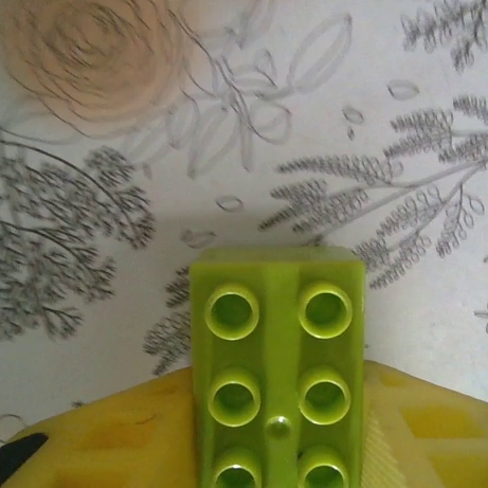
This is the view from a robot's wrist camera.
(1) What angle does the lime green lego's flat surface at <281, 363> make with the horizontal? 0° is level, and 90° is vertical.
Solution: 4°
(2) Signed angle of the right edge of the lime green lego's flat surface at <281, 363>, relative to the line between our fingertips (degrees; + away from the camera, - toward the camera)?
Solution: 2
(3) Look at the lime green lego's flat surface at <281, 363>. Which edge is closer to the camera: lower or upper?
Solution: Upper
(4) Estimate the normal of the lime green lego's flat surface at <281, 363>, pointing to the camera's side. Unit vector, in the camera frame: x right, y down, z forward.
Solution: x=-0.04, y=0.11, z=-0.99
